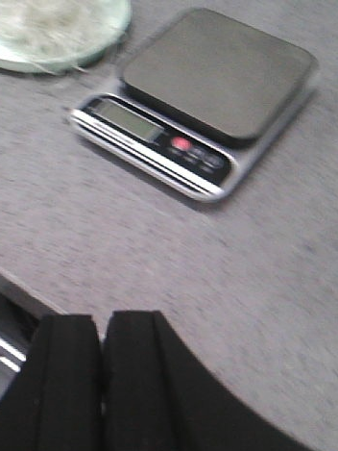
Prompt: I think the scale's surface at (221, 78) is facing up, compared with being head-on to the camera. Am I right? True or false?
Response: true

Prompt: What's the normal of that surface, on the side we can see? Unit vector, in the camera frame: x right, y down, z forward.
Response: x=0.17, y=-0.55, z=-0.82

